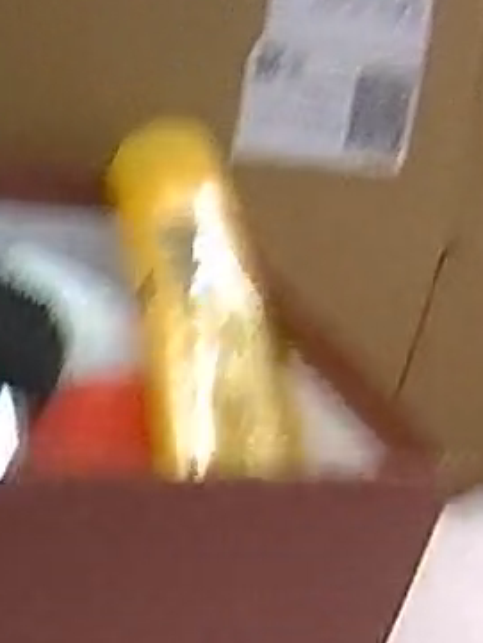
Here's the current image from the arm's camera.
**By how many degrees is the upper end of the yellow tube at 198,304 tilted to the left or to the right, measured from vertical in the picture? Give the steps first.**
Ends: upper 154,120; lower 231,491
Result: Left by 12°.

